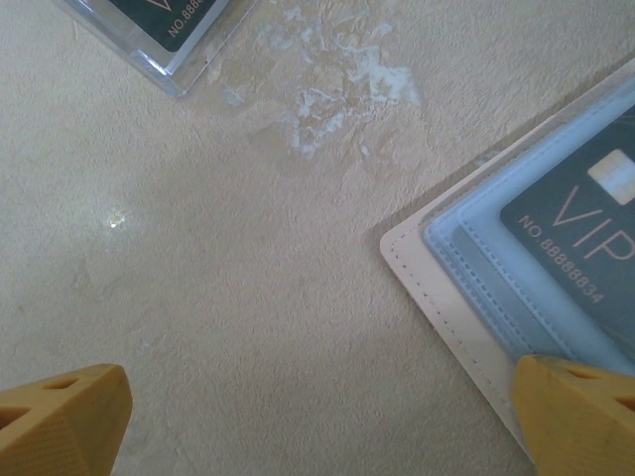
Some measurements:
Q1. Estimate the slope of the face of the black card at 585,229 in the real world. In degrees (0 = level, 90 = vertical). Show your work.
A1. Normal (right, down, forward): x=-0.23, y=-0.14, z=-0.96
Up: x=-0.24, y=-0.13, z=-0.96
Result: 1 degree.

